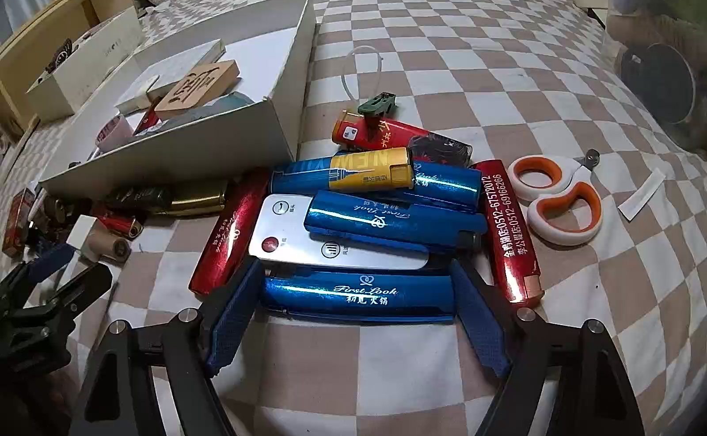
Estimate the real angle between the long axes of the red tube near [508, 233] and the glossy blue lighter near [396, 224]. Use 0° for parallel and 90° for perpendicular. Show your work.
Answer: Ends: upper [488, 159]; lower [521, 309]
Axis, lower to upper (right, down, forward): [0.12, -0.82, 0.56]
Other ends: right [486, 235]; left [305, 211]
Other axis, left to right: [0.97, 0.14, -0.21]
Result: 83°.
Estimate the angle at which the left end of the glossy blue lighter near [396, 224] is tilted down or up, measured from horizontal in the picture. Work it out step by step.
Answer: Ends: left [305, 211]; right [486, 235]
Result: 7° up.
